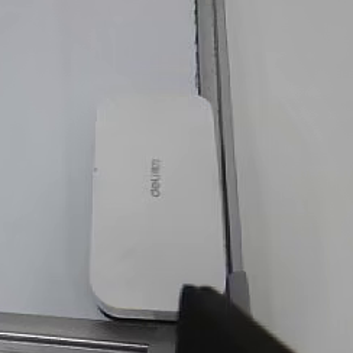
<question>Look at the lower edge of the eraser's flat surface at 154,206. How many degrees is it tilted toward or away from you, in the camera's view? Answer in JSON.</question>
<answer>{"direction": "toward", "degrees": 34}</answer>
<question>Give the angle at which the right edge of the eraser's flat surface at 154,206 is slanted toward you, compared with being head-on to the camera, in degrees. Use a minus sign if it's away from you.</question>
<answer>-4</answer>
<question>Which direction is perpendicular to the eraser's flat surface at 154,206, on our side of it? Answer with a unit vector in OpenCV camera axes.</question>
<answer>[0.08, -0.60, -0.80]</answer>
